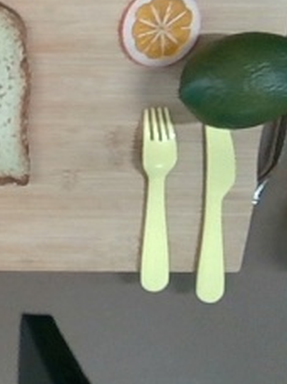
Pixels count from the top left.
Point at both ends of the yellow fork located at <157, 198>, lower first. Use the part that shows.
<152, 291> and <161, 107>
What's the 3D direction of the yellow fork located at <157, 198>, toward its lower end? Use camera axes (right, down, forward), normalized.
x=-0.06, y=0.88, z=0.47
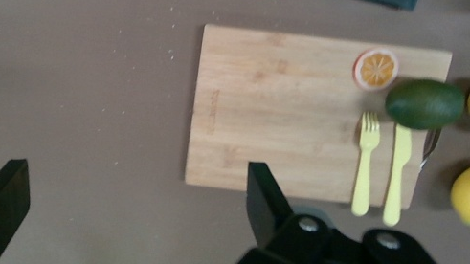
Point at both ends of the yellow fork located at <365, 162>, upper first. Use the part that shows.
<372, 112> and <358, 216>
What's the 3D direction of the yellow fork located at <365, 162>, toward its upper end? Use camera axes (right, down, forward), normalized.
x=0.05, y=-0.88, z=-0.47
